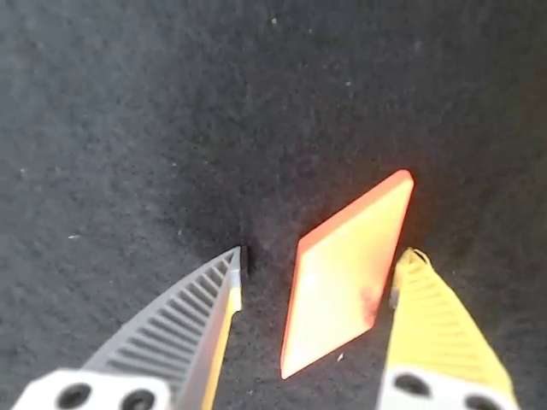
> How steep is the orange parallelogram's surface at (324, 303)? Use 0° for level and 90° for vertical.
2°.
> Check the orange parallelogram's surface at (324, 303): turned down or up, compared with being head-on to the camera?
Down.
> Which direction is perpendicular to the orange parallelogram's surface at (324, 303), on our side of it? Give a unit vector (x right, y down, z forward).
(-0.02, 0.46, -0.89)
